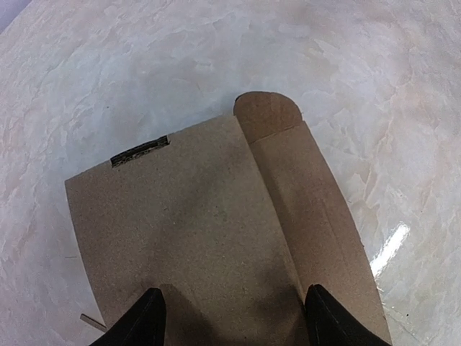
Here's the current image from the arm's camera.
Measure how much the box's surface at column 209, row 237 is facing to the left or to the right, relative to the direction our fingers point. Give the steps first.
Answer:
Normal (right, down, forward): (-0.05, -0.22, -0.97)
Fingers: (0.00, -0.44, 0.90)
Result: 3 degrees left
